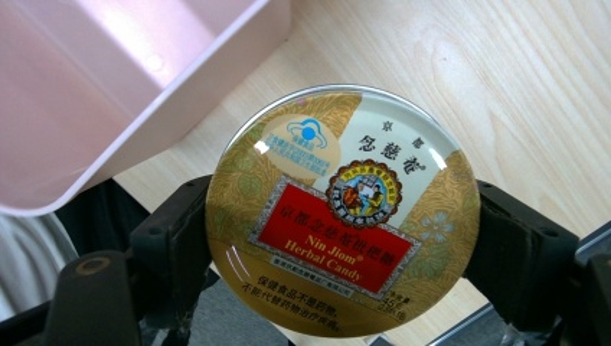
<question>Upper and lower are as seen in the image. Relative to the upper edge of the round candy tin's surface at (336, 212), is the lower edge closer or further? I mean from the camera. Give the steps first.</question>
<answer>Normal (right, down, forward): [-0.04, 0.27, -0.96]
Result: further</answer>
